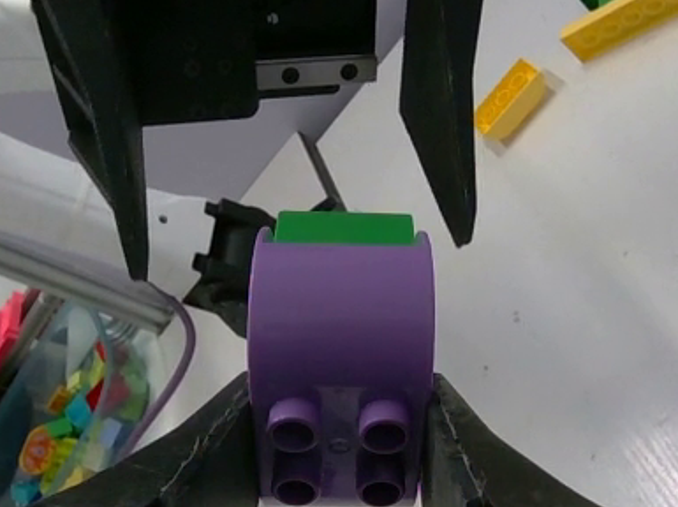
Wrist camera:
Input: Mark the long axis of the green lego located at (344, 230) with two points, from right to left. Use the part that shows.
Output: (414, 231) and (273, 229)
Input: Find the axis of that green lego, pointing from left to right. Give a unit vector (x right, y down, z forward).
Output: (1.00, 0.01, -0.03)
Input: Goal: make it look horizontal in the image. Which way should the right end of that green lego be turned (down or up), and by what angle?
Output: Turn it 1 degree up
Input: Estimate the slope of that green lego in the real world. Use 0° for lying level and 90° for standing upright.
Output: 48 degrees
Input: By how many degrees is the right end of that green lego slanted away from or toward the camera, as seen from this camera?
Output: 2 degrees toward
